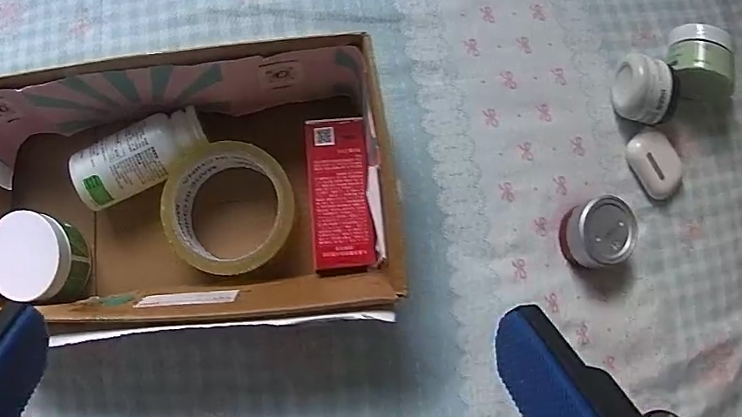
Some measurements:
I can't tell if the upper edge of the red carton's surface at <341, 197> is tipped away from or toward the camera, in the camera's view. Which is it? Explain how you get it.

Normal (right, down, forward): [0.08, -0.14, -0.99]
Result: Away from the camera

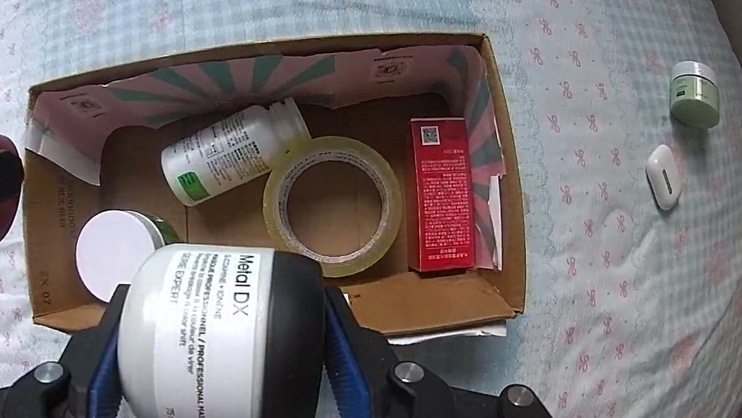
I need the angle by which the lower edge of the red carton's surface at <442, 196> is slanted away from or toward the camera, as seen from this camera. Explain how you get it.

Normal (right, down, forward): [0.11, -0.03, -0.99]
Result: 4° toward the camera

